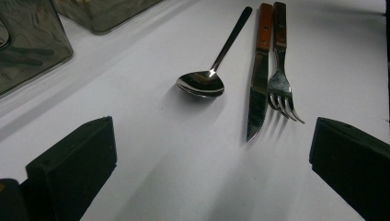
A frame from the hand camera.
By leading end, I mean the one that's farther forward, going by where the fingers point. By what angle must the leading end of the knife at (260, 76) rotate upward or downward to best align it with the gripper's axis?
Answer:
turn it 37 degrees downward
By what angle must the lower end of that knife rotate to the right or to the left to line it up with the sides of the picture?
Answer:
turn it 6 degrees to the right
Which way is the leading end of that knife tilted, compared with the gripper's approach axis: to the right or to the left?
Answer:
to the right
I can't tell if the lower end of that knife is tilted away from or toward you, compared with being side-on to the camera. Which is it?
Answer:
toward me
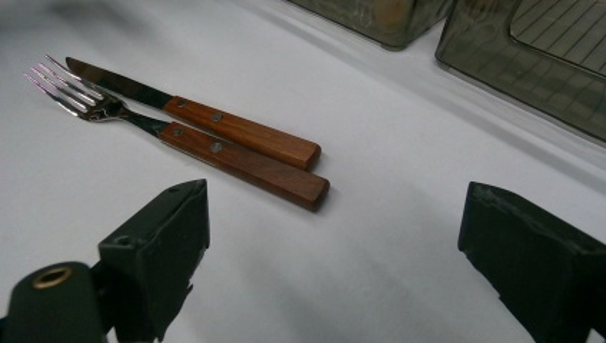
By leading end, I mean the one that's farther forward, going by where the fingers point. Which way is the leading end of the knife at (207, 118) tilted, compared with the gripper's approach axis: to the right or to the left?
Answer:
to the left
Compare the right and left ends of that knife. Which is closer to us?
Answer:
the right end
